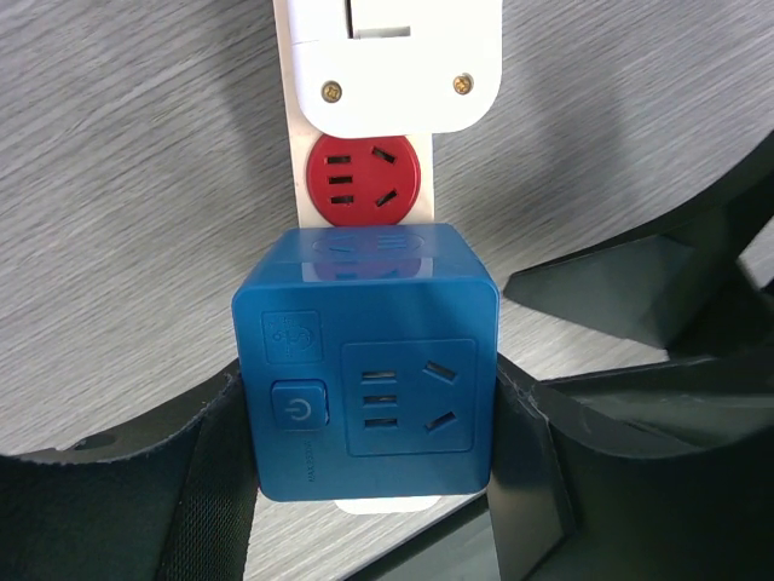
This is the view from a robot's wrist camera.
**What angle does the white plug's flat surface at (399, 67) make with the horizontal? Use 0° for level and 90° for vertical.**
14°

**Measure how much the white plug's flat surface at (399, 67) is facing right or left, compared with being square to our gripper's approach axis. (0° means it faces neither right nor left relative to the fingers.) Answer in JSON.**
{"direction": "right", "degrees": 3}

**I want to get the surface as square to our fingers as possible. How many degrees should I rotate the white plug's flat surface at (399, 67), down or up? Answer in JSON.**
{"turn": "down", "degrees": 28}

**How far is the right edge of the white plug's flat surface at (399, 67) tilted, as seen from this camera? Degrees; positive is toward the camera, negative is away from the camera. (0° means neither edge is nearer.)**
-4

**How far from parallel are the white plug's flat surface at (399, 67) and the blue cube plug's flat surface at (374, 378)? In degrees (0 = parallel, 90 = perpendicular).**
3°

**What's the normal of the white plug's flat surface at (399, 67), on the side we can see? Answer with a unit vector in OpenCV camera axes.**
[0.05, 0.37, -0.93]

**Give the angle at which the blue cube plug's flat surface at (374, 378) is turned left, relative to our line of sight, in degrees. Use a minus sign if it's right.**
-1

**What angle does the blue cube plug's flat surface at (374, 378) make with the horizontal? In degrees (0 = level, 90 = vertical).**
16°

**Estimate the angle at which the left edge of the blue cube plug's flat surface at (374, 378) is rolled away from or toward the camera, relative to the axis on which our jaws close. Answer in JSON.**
{"direction": "toward", "degrees": 2}

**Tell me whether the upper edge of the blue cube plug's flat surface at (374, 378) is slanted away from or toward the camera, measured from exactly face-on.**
toward

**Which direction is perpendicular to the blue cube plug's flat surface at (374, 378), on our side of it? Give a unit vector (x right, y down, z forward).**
[0.04, 0.33, -0.94]

